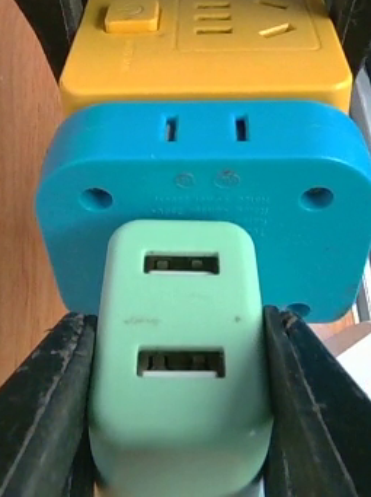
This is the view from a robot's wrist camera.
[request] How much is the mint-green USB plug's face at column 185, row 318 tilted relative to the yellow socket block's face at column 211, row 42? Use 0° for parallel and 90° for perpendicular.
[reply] 3 degrees
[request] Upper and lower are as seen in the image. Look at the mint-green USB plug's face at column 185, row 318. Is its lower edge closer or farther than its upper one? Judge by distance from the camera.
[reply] Closer
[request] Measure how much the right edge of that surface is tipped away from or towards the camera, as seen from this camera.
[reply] 2 degrees away from the camera
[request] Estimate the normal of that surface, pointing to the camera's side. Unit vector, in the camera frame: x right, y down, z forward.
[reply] [0.03, -0.62, -0.78]
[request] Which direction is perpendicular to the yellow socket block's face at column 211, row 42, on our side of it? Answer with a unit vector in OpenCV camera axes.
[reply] [-0.02, -0.61, -0.79]
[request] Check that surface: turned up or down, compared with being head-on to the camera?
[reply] Up
